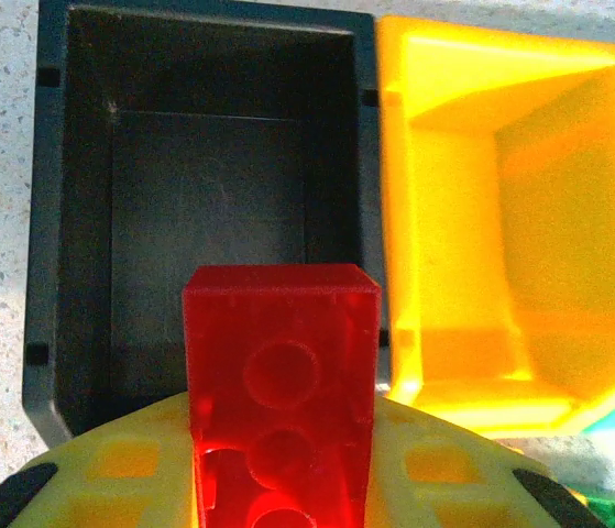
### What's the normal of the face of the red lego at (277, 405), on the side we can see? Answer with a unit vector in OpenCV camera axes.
[0.12, 0.23, -0.97]

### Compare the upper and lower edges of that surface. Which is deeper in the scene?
The lower edge.

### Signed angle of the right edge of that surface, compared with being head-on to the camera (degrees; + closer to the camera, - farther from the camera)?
-3

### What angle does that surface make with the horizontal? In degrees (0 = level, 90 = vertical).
20°.

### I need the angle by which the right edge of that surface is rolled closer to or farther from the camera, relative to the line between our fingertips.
4° farther from the camera.

